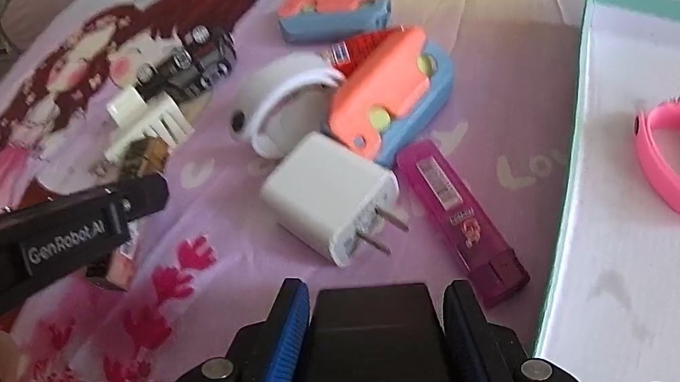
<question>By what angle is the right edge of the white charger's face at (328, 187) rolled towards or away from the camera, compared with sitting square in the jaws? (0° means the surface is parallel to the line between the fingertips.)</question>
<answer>8 degrees towards.</answer>
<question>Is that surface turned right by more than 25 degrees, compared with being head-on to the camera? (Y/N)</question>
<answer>N</answer>
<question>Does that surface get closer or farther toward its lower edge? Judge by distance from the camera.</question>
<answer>Closer.</answer>
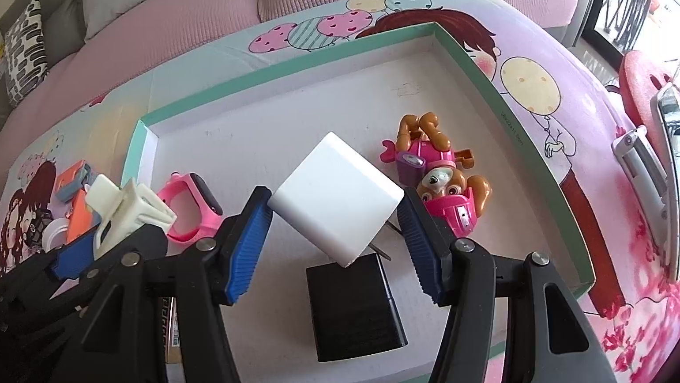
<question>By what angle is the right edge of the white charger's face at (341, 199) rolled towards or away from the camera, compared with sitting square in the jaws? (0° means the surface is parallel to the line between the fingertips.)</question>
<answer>6 degrees away.</answer>
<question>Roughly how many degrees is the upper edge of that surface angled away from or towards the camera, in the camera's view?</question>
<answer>5 degrees away.</answer>
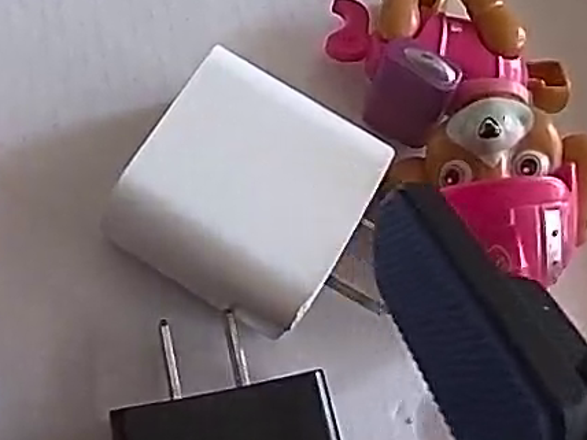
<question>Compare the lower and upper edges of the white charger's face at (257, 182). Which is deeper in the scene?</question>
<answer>Upper.</answer>
